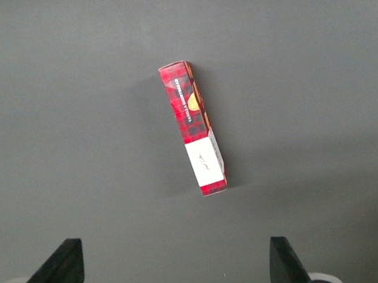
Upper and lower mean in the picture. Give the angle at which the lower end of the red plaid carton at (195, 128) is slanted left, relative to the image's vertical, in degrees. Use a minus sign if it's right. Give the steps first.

Ends: lower (218, 192); upper (171, 63)
Result: -20

